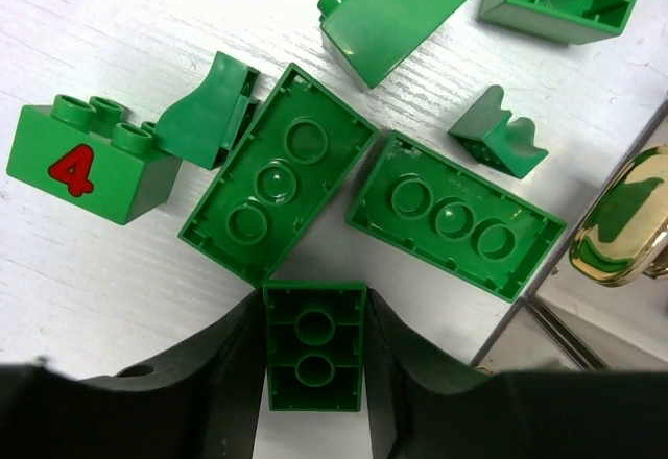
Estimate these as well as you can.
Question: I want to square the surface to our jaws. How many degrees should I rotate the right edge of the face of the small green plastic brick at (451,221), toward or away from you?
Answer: 0 degrees

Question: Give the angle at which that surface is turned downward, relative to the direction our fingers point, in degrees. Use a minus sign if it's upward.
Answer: -31

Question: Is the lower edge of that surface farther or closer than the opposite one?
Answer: farther

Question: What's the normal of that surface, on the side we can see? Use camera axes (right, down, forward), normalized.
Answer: x=0.00, y=0.29, z=-0.96

